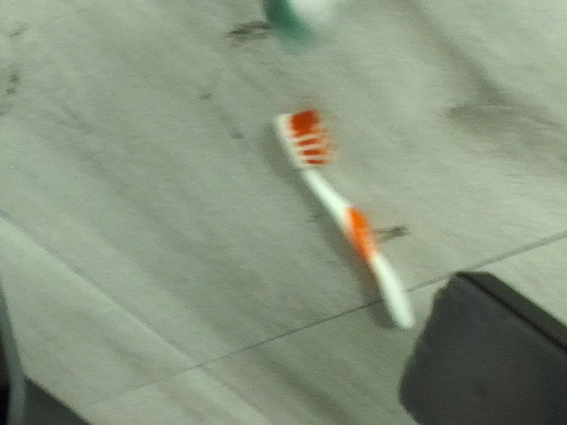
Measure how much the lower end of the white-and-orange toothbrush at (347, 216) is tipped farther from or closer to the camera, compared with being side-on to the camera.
farther from the camera by 39 degrees

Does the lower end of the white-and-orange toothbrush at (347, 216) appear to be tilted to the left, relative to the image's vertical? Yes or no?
no

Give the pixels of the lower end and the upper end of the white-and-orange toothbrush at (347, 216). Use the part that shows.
(414, 324) and (282, 114)

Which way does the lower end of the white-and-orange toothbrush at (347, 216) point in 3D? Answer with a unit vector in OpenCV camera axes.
x=0.43, y=0.68, z=0.59

